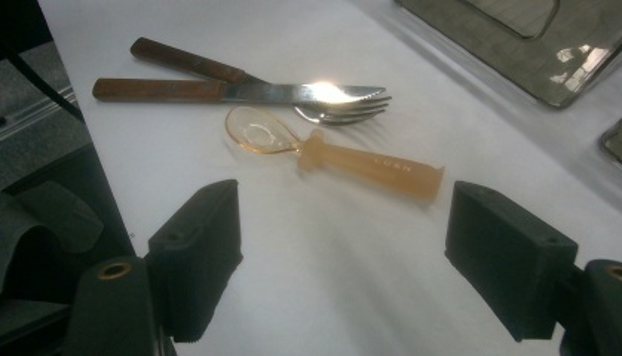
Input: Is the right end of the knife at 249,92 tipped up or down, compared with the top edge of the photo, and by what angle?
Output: 2 degrees down.
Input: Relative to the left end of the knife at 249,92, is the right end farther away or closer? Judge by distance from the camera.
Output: Closer.
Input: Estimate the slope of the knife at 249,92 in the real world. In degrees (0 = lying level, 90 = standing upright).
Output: 1 degree.
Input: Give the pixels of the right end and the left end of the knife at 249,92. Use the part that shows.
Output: 383,96 and 92,89
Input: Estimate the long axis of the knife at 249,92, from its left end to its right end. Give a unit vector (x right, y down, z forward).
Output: [0.99, 0.06, -0.13]
